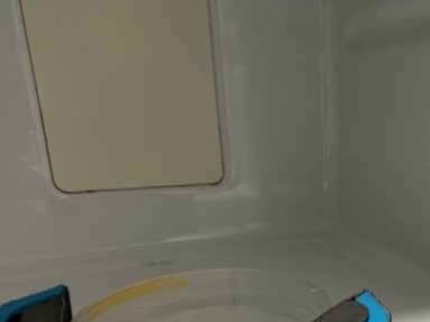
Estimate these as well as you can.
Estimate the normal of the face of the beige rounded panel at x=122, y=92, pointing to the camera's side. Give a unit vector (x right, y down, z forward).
[0.24, 0.10, -0.97]

